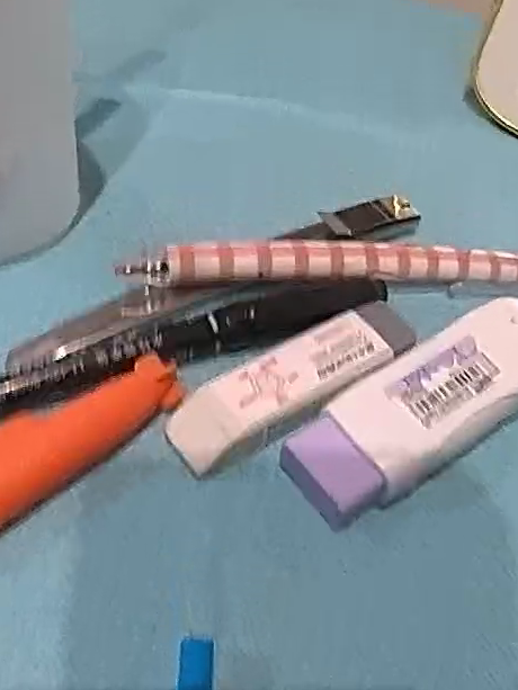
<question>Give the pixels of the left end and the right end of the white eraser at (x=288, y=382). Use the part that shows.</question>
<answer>(x=175, y=453) and (x=402, y=314)</answer>
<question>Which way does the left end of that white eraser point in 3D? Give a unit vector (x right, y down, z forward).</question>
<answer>x=-0.77, y=0.46, z=-0.44</answer>
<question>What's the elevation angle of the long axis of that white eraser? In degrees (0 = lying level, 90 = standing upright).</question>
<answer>3°.</answer>
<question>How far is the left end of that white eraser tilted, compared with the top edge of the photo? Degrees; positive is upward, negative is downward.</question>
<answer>-31</answer>
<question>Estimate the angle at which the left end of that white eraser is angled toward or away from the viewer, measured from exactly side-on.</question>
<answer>28° toward the viewer.</answer>
